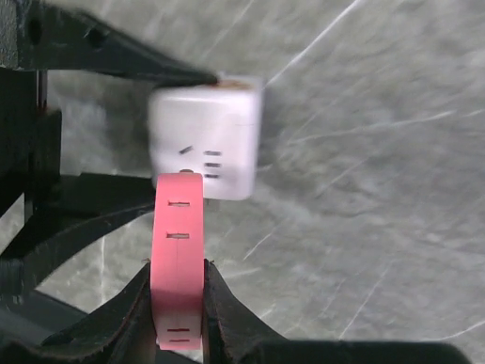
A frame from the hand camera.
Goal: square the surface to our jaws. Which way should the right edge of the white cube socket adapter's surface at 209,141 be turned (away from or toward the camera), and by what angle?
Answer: Turn it 10 degrees away from the camera
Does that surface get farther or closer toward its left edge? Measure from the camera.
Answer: Farther
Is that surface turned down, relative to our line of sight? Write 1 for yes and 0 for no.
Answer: 1
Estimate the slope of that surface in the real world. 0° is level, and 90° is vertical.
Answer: 2 degrees
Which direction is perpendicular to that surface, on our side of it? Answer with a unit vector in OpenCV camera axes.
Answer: [-0.07, 0.36, -0.93]
